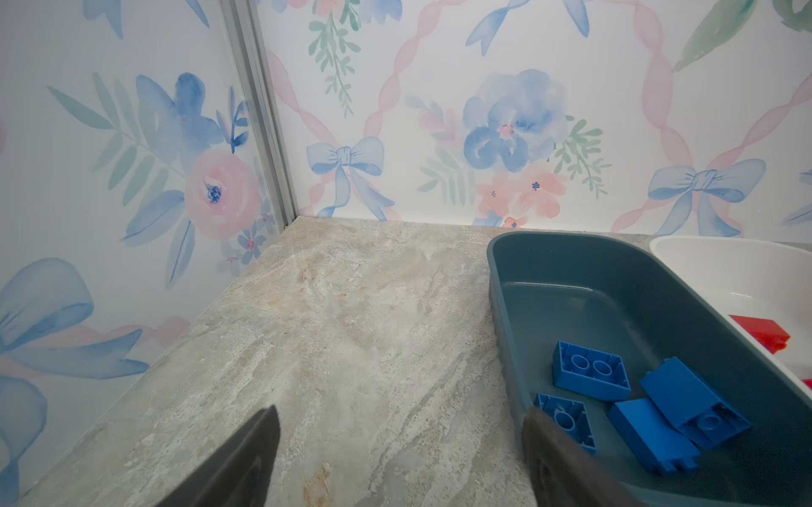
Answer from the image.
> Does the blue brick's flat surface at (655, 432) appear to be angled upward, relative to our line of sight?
yep
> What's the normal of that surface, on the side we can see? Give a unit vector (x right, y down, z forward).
[-0.05, -0.84, -0.55]
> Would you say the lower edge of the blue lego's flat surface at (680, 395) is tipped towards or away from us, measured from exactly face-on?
towards us
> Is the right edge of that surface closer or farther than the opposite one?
closer
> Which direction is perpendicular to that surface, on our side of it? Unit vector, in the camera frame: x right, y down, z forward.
[-0.85, -0.50, -0.18]
